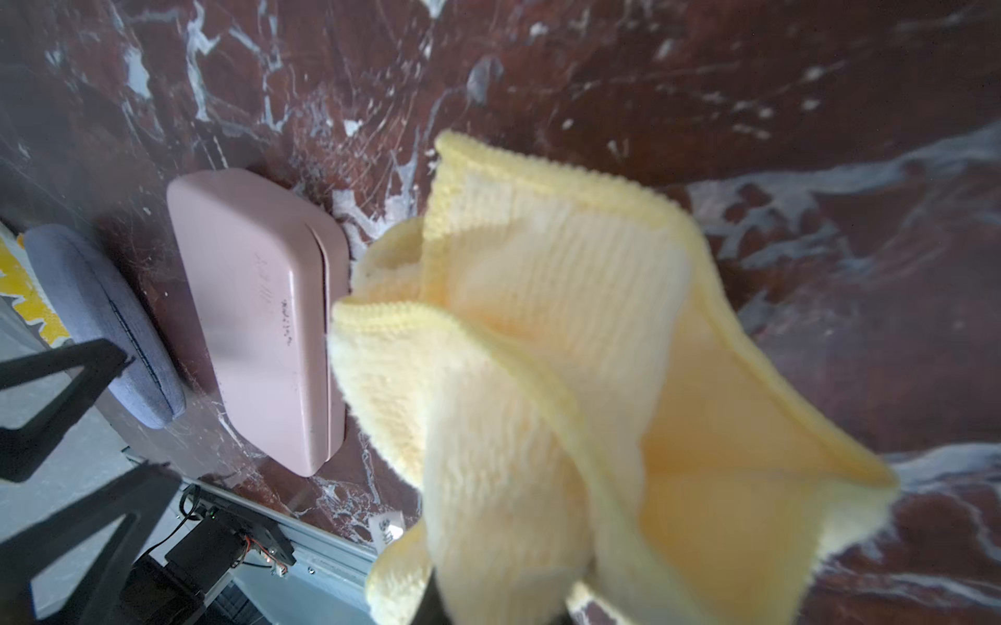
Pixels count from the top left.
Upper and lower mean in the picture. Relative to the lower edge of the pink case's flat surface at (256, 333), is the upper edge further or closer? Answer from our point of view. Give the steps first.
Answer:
Normal (right, down, forward): x=-0.37, y=0.46, z=-0.81
Result: Closer.
